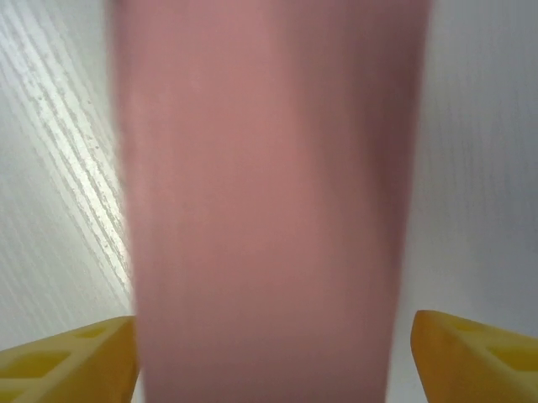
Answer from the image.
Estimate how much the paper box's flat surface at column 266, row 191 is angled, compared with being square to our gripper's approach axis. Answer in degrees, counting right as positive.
6
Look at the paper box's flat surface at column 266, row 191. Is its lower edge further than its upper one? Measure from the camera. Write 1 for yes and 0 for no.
1
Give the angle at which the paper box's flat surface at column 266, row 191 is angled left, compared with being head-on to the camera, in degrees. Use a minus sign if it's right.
-5
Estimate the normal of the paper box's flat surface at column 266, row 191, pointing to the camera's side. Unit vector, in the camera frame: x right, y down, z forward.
x=0.09, y=0.29, z=-0.95
